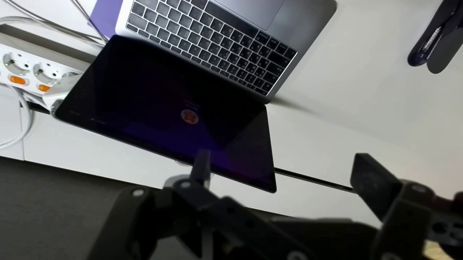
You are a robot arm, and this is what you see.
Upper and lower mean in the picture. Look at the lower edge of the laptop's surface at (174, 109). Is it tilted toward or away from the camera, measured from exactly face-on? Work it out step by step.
Normal (right, down, forward): x=0.49, y=-0.63, z=-0.61
Result: Toward

